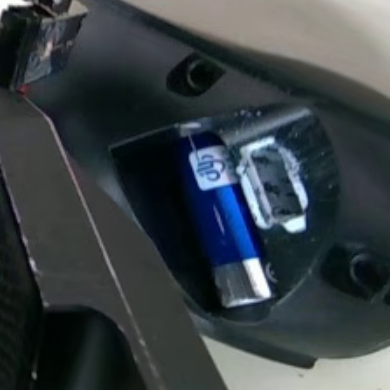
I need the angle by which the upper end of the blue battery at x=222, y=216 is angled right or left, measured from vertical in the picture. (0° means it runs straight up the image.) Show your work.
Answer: Ends: upper x=201, y=131; lower x=245, y=306
Result: 14° left.
